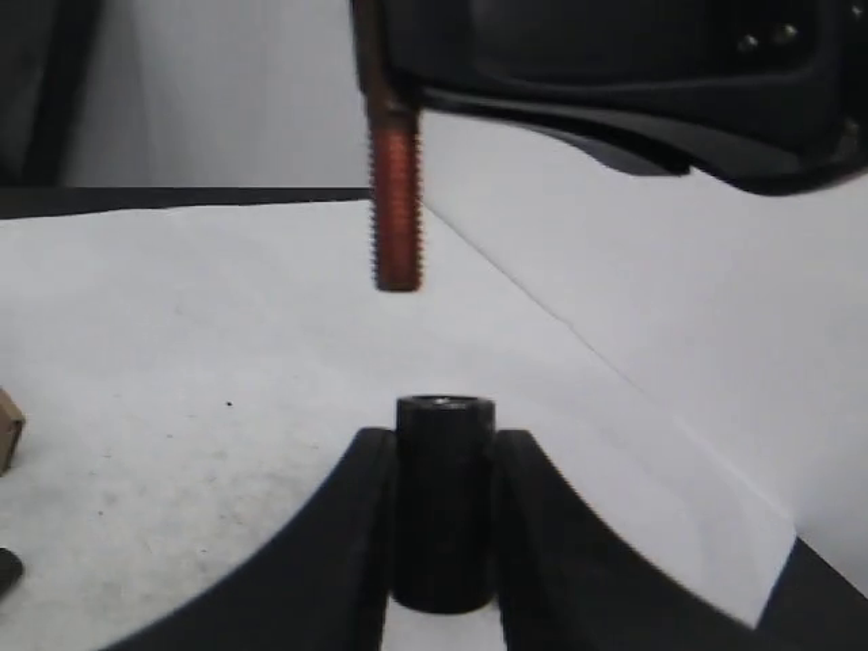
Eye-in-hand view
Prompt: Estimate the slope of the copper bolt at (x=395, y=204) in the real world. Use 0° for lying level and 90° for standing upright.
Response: 52 degrees.

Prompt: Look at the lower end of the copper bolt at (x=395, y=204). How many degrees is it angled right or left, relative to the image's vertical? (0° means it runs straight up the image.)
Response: Right by 3 degrees.

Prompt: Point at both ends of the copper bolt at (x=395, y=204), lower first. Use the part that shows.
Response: (x=399, y=292) and (x=390, y=111)

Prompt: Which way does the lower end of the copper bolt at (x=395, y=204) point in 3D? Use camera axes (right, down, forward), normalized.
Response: [0.04, 0.99, 0.16]

